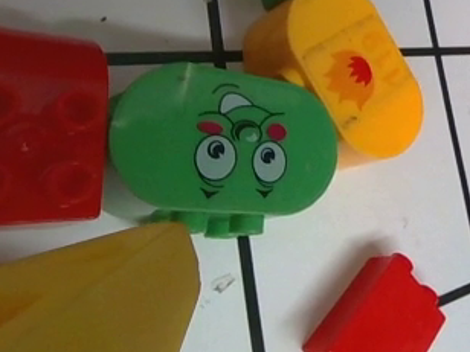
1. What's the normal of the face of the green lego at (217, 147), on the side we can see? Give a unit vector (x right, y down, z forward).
x=0.40, y=-0.10, z=-0.91
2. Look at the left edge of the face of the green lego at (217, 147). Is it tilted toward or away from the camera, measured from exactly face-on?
toward the camera
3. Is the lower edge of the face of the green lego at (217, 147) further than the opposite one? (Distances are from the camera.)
no
